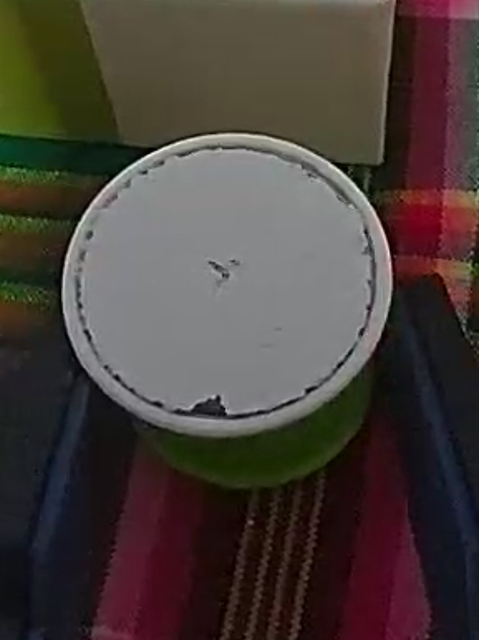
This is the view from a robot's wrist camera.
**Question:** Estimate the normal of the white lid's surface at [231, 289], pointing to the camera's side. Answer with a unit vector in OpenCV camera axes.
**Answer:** [-0.11, -0.42, -0.90]

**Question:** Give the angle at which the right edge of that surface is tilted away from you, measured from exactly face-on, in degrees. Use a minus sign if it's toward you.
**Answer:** -7

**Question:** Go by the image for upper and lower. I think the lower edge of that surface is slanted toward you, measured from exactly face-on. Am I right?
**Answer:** yes

